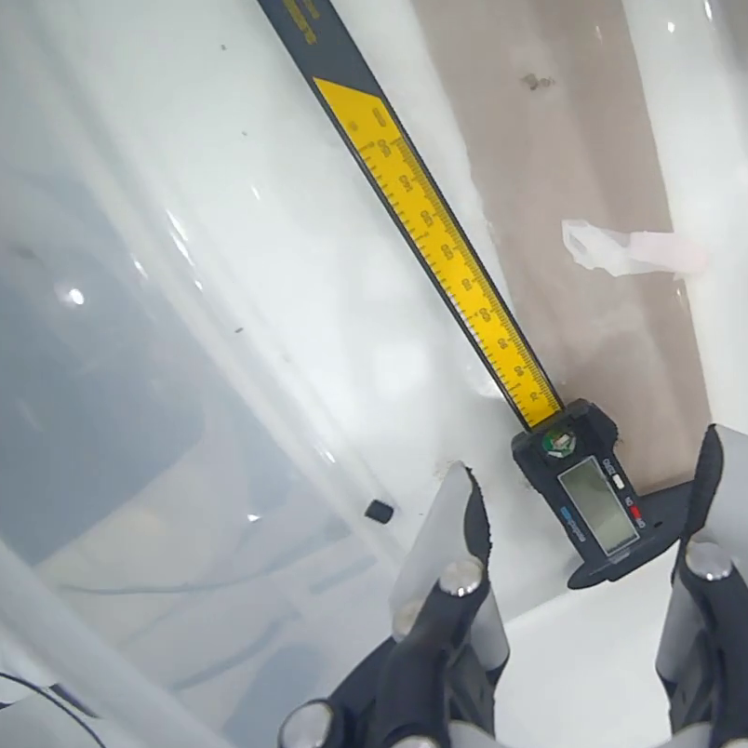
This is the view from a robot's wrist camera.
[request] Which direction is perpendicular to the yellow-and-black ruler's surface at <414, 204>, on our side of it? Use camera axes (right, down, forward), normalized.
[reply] x=-0.18, y=0.14, z=-0.97
